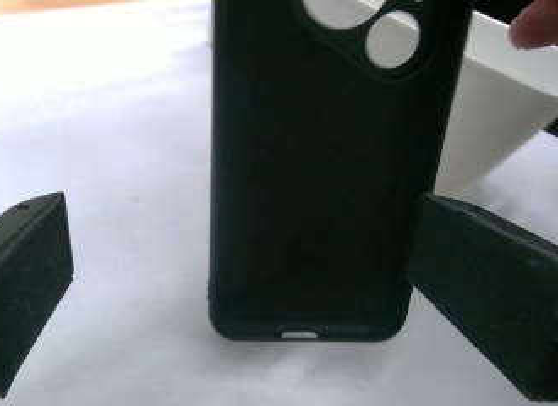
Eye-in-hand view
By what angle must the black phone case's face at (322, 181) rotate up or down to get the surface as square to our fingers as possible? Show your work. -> Normal (right, down, forward): [0.17, 0.34, -0.92]
Fingers: [-0.20, -0.30, 0.93]
Result: Turn it 3° up
